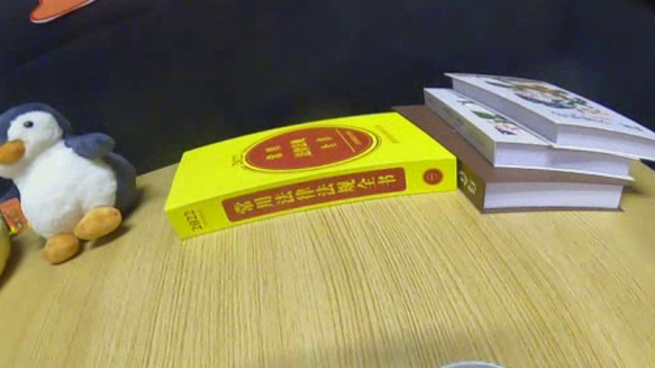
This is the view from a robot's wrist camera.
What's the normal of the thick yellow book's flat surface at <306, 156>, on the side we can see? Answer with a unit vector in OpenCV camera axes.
[-0.17, -0.87, -0.46]
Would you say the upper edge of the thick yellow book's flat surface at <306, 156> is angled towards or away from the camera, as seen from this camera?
Away
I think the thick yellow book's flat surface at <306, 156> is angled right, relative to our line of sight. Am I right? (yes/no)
No
